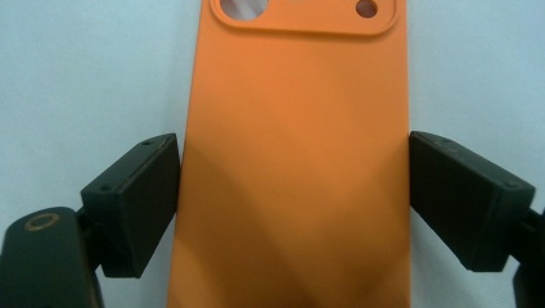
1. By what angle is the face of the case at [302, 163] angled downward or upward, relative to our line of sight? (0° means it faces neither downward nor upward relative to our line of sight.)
Up by 7 deg
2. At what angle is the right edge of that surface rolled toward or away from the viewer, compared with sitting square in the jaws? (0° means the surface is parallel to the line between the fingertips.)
Toward by 1 deg
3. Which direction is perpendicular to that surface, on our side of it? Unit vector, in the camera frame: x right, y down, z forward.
x=-0.02, y=-0.15, z=-0.99
